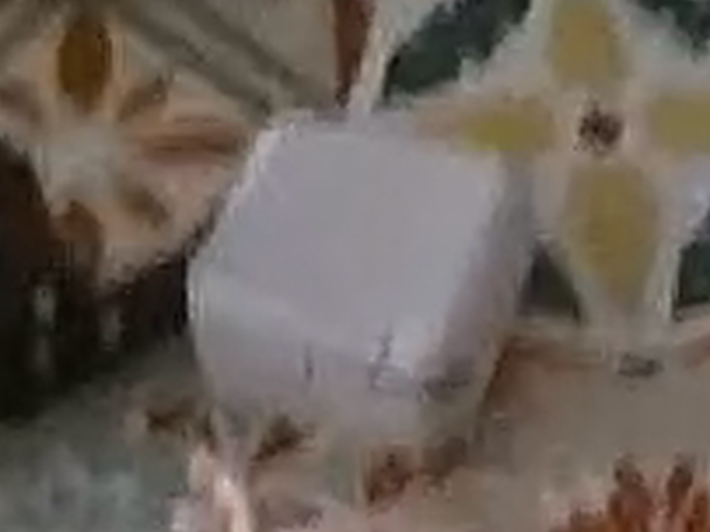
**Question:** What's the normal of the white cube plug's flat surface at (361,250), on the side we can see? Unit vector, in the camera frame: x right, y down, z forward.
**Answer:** x=-0.09, y=-0.62, z=-0.78

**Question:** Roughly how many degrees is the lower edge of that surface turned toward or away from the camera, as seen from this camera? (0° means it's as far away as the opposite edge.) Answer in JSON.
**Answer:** {"direction": "toward", "degrees": 39}

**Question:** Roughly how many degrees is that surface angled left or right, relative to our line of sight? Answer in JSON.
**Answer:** {"direction": "left", "degrees": 6}

